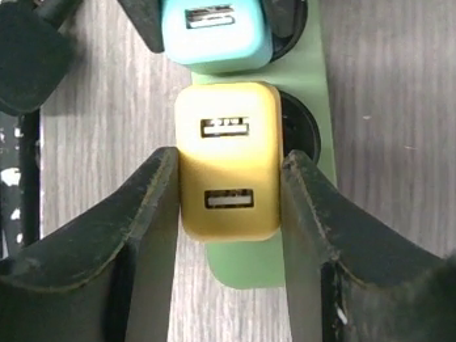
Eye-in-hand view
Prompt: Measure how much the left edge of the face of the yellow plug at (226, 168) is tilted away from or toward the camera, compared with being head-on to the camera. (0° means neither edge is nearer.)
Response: Away from the camera by 4 degrees

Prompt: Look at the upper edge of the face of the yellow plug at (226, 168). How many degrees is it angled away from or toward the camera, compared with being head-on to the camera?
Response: Toward the camera by 5 degrees

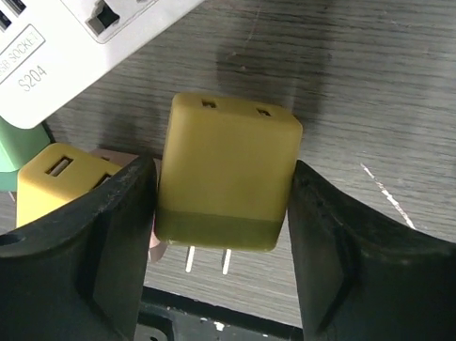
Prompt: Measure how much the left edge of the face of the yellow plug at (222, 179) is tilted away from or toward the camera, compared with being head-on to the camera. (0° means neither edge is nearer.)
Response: Toward the camera by 4 degrees

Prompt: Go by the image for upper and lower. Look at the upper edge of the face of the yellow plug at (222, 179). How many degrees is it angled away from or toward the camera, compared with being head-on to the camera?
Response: Toward the camera by 23 degrees

